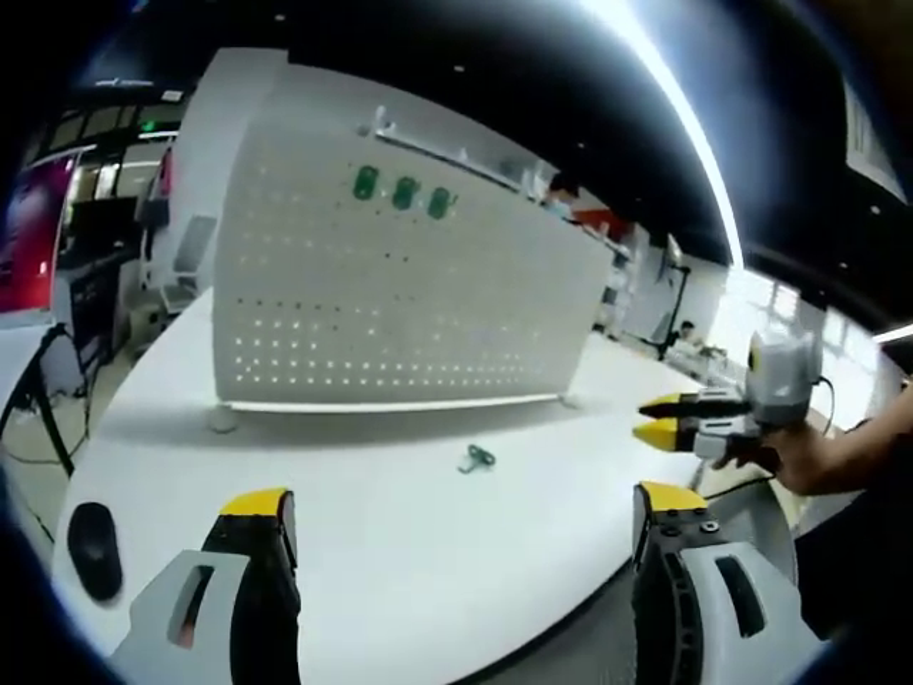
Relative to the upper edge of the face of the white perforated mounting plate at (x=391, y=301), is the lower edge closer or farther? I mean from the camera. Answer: Farther
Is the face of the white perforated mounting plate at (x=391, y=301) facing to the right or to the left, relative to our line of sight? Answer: Right
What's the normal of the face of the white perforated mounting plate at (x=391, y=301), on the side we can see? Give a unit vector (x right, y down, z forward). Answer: x=0.49, y=0.38, z=-0.79
